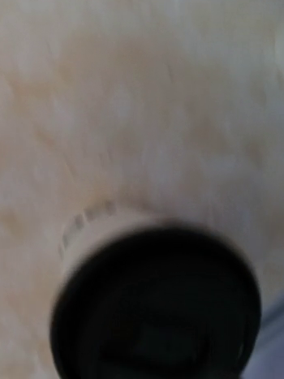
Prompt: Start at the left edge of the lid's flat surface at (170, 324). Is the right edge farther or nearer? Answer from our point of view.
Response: farther

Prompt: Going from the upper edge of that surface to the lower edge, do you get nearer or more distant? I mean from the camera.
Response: more distant

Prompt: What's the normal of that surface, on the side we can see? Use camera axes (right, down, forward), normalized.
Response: (0.25, 0.10, -0.96)

